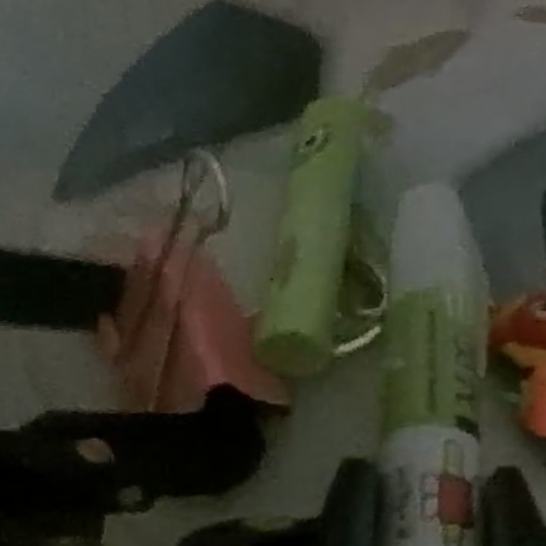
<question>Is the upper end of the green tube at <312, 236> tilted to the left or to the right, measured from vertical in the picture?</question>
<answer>right</answer>
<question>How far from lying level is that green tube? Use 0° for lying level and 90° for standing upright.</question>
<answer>8°</answer>
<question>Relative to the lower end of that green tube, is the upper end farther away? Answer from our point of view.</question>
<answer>yes</answer>
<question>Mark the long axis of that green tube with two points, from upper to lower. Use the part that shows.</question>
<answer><334, 95> and <291, 377></answer>
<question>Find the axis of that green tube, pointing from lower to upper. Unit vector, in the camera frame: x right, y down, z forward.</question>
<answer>[0.13, -0.73, 0.67]</answer>
